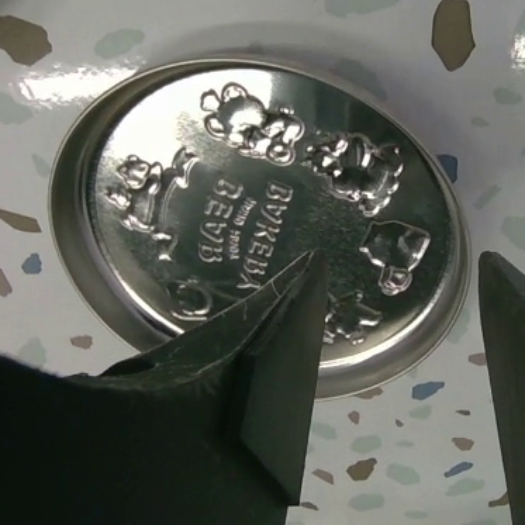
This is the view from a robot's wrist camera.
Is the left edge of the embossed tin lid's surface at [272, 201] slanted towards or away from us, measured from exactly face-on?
Away.
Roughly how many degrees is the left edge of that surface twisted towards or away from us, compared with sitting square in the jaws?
Away by 2°.
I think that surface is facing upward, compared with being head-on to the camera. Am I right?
Nope.
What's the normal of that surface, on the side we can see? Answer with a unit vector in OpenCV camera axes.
x=-0.25, y=0.60, z=-0.76
